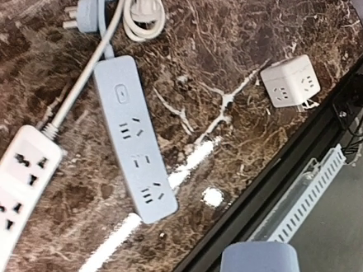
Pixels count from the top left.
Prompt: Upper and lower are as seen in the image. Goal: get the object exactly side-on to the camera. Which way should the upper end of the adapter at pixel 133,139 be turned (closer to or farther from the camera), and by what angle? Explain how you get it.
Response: Ends: upper 111,58; lower 161,219
Axis, lower to upper (right, down, forward): x=-0.28, y=-0.95, z=-0.11
Result: Turn it farther from the camera by 4 deg

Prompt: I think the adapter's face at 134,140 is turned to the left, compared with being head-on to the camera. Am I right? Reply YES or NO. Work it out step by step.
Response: Normal (right, down, forward): x=0.39, y=-0.01, z=-0.92
Result: NO

